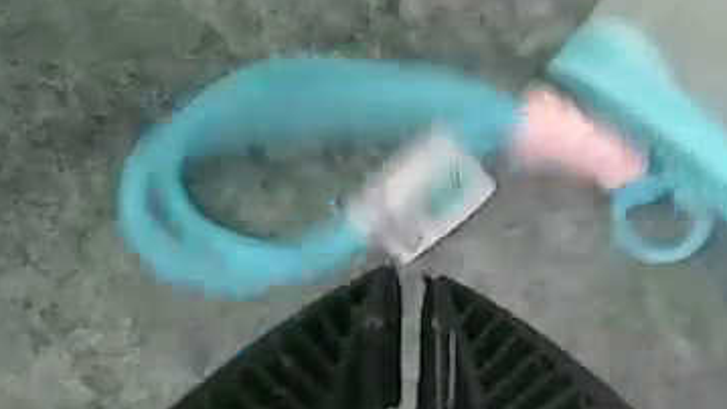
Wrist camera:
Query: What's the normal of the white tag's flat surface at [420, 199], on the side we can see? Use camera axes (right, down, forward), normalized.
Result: (-0.02, 0.08, -1.00)
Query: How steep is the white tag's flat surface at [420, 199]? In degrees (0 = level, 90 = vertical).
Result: 1°
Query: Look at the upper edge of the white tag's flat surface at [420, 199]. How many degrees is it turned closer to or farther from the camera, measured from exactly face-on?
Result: 4° closer to the camera
